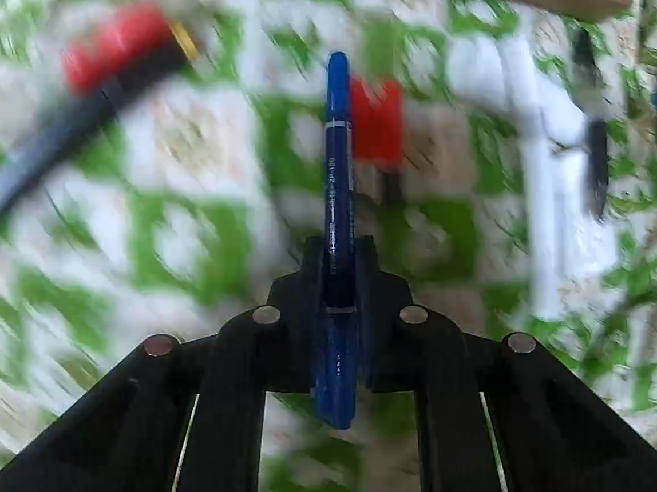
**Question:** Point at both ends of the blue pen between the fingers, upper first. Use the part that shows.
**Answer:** [337, 52] and [341, 429]

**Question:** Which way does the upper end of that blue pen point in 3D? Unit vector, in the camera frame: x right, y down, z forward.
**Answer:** x=-0.01, y=-1.00, z=0.02

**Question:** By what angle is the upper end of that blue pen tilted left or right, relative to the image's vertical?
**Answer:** left by 1°

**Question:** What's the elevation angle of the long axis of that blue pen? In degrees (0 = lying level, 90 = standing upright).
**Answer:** 5°

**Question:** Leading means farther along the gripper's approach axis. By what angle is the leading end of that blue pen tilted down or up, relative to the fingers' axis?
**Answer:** up by 59°

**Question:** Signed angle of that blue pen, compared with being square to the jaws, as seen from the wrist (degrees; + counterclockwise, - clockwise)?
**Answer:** 1

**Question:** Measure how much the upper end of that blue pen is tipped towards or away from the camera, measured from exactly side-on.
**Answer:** away by 3°

